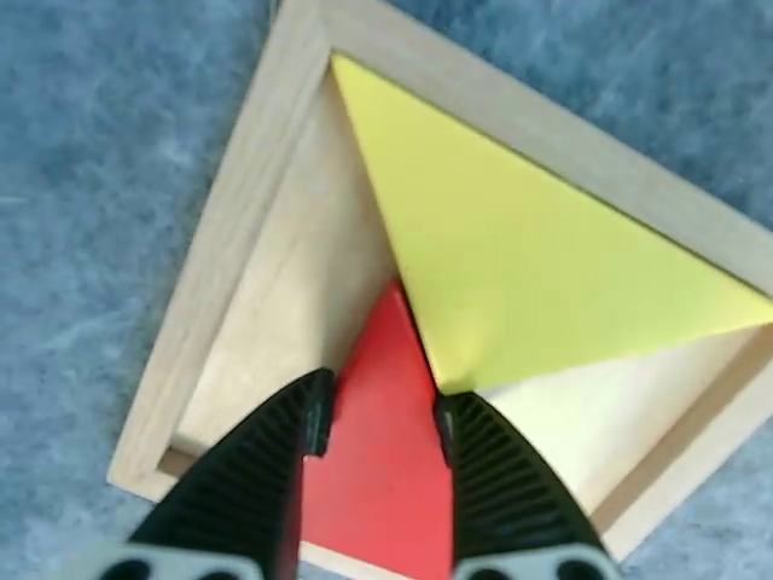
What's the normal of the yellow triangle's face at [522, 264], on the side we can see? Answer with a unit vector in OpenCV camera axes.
(-0.11, 0.48, -0.87)
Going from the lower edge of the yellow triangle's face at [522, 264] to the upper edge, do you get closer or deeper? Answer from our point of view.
Closer
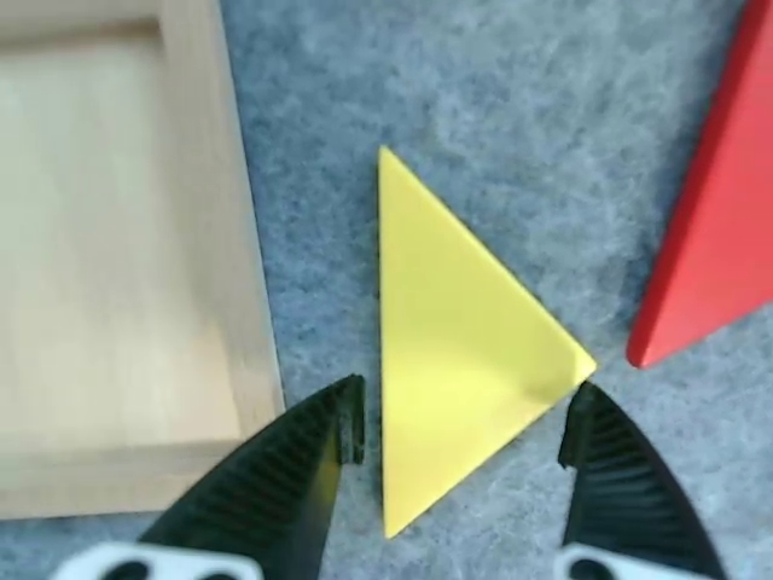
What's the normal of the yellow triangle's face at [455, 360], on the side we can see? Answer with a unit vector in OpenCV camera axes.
(-0.08, 0.24, -0.97)
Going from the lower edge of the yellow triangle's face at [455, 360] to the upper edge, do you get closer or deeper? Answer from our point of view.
Closer
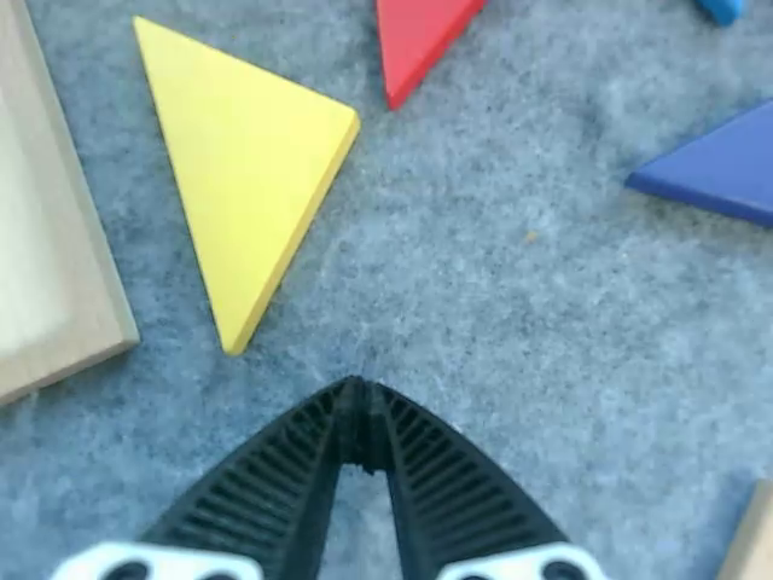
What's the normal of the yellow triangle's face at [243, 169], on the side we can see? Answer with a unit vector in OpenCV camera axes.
(-0.11, -0.15, -0.98)
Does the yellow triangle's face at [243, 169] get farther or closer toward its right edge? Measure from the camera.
Closer
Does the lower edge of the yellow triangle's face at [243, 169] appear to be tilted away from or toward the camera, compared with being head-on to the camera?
Toward
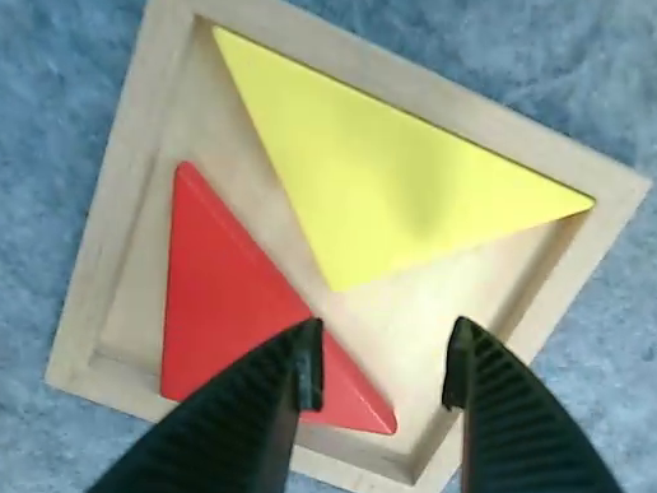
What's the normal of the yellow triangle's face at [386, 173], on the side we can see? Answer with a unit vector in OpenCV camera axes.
(-0.05, 0.40, -0.91)
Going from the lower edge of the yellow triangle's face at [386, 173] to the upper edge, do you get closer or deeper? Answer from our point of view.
Closer
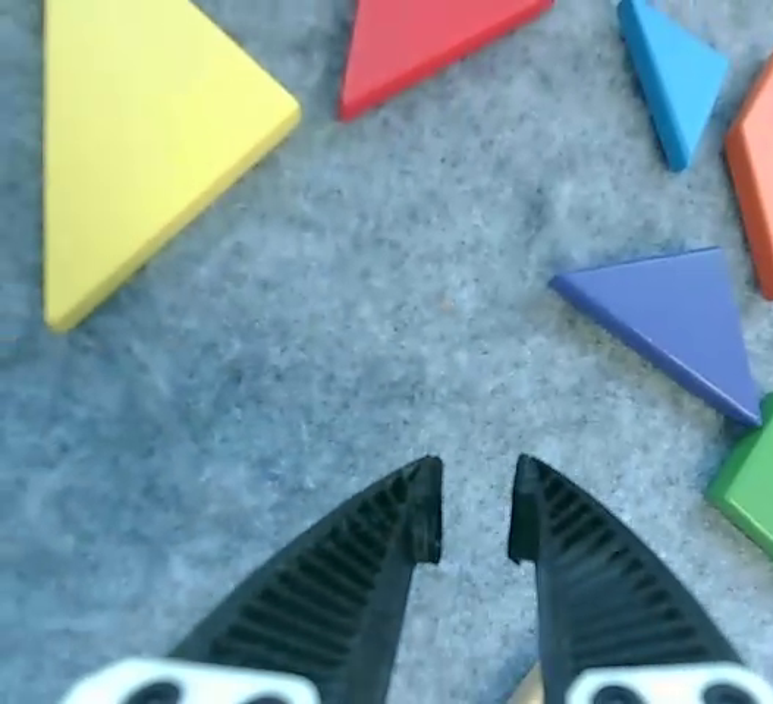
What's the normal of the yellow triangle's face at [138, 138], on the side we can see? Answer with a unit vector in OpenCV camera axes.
(0.14, -0.14, -0.98)
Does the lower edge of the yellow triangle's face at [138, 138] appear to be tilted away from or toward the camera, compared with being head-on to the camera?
Toward
